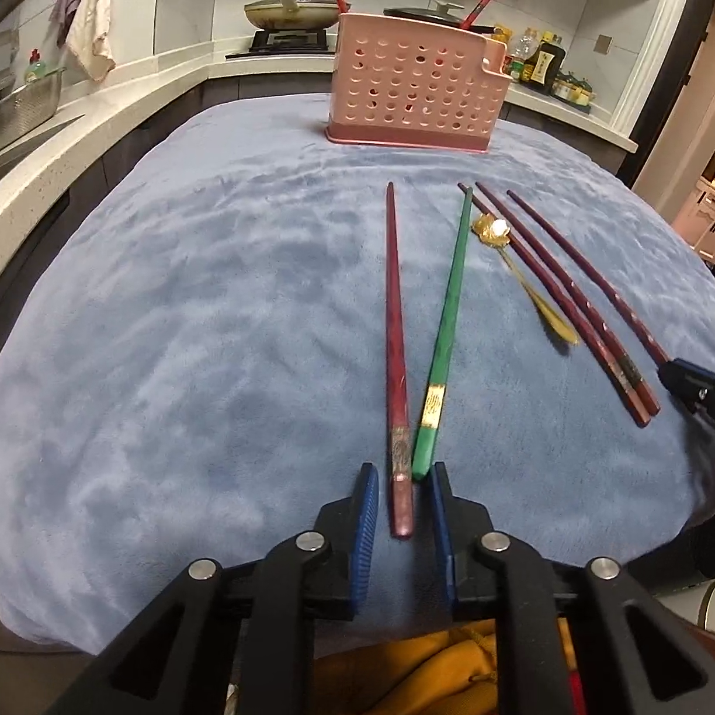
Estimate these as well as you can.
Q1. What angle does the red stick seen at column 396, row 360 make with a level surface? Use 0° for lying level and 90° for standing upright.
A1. 0 degrees.

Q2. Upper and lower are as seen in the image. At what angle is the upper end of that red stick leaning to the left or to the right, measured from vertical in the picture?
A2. 2 degrees to the left.

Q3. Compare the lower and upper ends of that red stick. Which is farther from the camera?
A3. The upper end.

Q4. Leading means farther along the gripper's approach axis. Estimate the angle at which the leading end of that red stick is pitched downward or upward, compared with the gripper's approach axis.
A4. 41 degrees upward.

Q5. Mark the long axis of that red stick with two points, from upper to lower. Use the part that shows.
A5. column 389, row 182 and column 403, row 538

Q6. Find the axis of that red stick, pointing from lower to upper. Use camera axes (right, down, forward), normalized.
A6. x=0.03, y=-0.80, z=0.60

